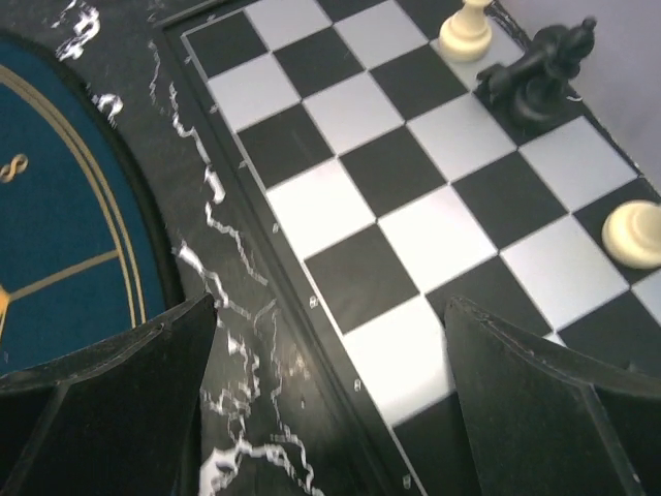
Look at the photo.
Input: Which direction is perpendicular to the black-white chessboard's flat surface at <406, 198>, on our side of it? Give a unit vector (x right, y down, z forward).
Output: x=-0.06, y=-0.35, z=-0.94
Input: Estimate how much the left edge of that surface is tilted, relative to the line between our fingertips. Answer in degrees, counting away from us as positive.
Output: 4
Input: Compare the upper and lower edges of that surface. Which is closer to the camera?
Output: the lower edge
